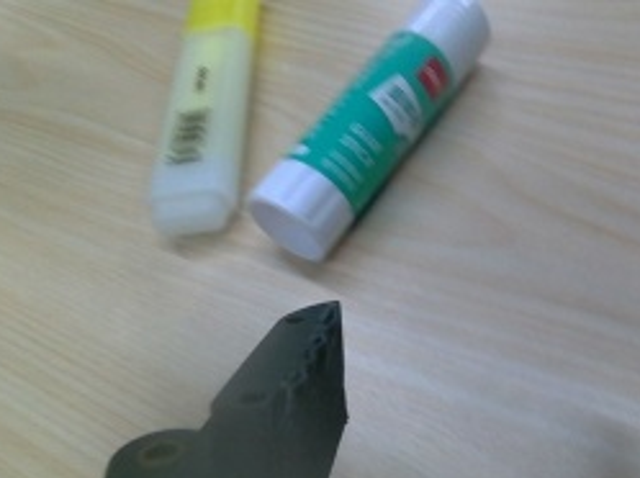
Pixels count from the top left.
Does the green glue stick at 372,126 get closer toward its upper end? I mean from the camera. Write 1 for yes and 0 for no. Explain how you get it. Ends: upper 476,3; lower 276,241
Axis, lower to upper (right, down, forward): [0.58, -0.74, 0.33]
Result: 0
